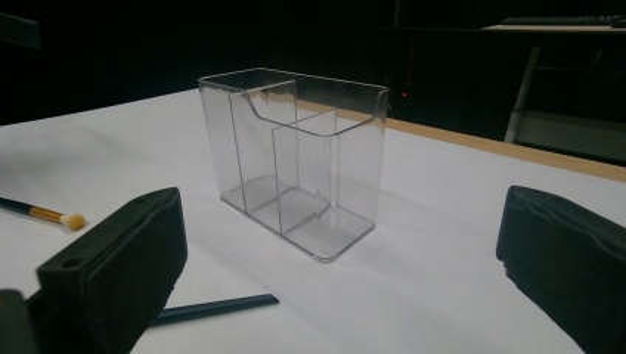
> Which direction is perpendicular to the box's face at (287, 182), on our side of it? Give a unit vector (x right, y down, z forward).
(-0.68, 0.36, -0.63)
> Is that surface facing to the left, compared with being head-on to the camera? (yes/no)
yes
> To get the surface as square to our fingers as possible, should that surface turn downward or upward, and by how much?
turn it up by 12°
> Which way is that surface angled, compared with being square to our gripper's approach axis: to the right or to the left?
left
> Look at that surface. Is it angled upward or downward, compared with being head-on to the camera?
down
